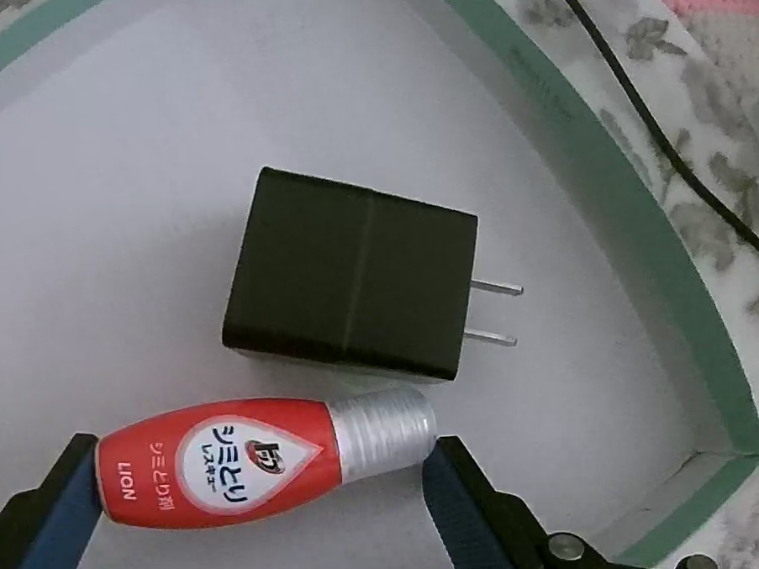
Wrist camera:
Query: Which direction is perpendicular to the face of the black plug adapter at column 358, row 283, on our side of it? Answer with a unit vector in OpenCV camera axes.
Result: (0.08, -0.21, -0.97)
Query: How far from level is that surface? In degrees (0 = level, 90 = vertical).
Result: 4 degrees.
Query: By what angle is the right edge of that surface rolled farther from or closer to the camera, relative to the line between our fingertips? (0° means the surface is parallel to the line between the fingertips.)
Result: 8 degrees closer.
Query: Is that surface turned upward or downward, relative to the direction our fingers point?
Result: Up.
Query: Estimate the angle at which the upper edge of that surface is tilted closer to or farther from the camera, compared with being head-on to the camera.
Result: 12 degrees farther.
